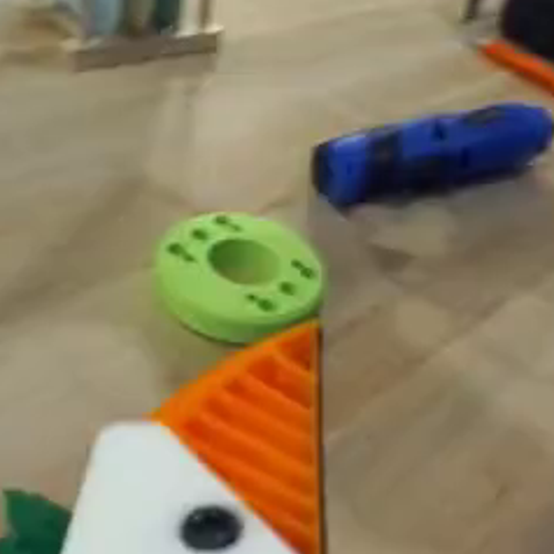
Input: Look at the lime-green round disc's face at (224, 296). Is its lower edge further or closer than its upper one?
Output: closer
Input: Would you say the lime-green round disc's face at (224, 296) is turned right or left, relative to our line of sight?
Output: right
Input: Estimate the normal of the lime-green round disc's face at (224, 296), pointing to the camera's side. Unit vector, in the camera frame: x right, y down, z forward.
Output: x=0.20, y=-0.75, z=-0.63
